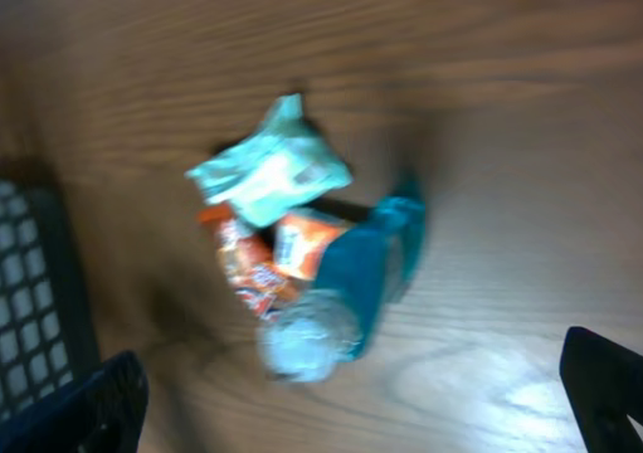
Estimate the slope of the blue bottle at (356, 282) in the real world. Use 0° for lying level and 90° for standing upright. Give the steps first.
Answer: Ends: upper (427, 188); lower (281, 381)
Axis, lower to upper (right, down, forward): (0.42, -0.34, 0.84)
Up: (-0.41, 0.21, -0.89)
Result: 82 degrees.
